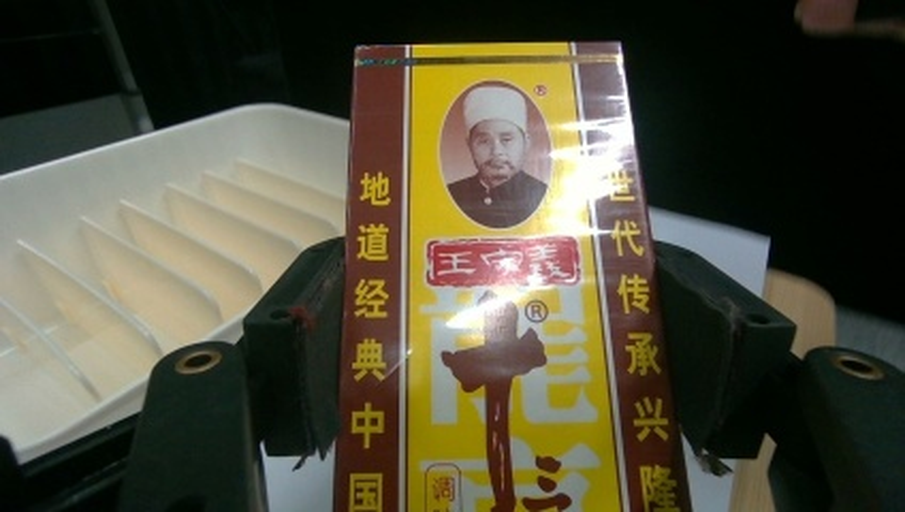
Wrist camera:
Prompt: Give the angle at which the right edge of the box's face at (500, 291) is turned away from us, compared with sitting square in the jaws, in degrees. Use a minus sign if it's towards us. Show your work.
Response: Normal (right, down, forward): (0.03, -0.30, -0.95)
Line between the fingertips: (1.00, 0.01, 0.00)
Result: 2

